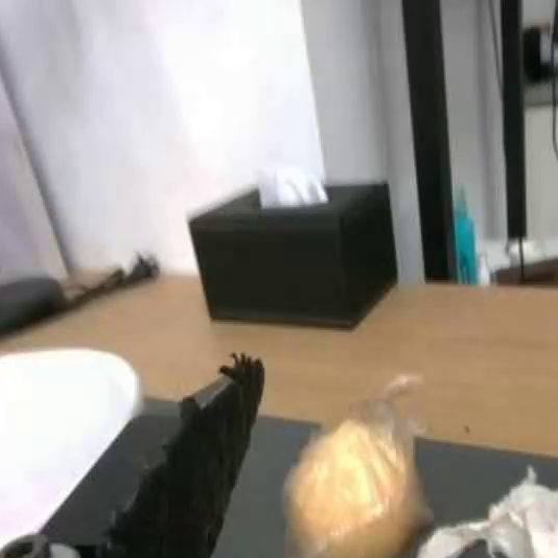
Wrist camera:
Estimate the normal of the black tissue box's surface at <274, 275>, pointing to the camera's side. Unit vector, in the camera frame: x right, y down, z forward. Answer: x=-0.55, y=0.37, z=-0.74
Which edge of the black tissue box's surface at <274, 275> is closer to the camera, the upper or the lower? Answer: the upper edge
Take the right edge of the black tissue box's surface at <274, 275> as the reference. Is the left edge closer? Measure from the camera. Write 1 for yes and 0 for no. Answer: 0
